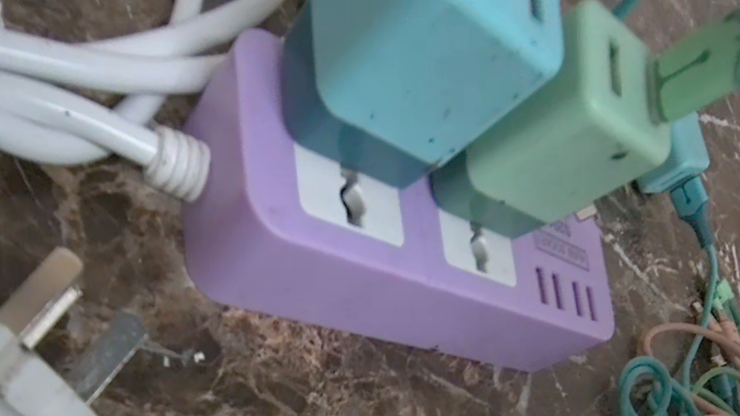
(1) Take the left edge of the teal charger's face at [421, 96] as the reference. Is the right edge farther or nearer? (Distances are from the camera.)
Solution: Farther
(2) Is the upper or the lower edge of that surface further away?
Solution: Lower
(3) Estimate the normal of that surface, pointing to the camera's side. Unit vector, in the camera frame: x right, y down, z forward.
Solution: (0.08, 0.86, -0.50)
